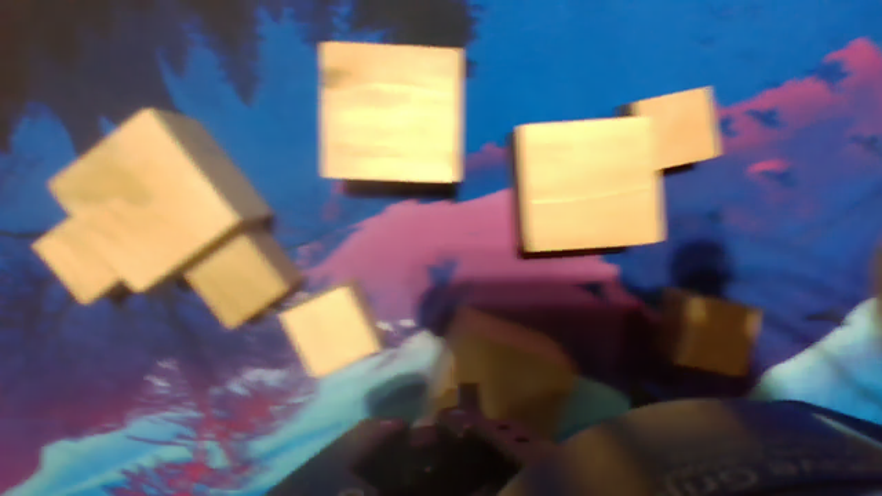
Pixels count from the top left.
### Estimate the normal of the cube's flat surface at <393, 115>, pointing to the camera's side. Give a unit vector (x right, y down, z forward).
(0.01, 0.10, -1.00)

